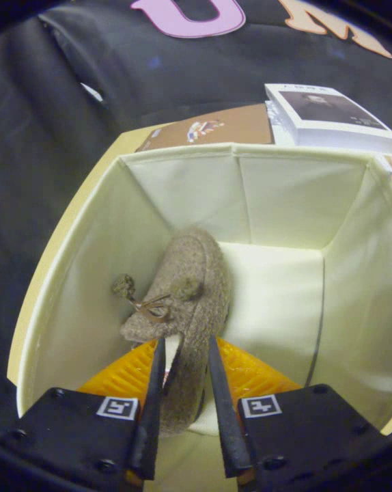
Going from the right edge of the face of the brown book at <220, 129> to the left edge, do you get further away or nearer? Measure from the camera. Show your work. Normal (right, down, forward): x=-0.39, y=-0.49, z=-0.78
Result: further away
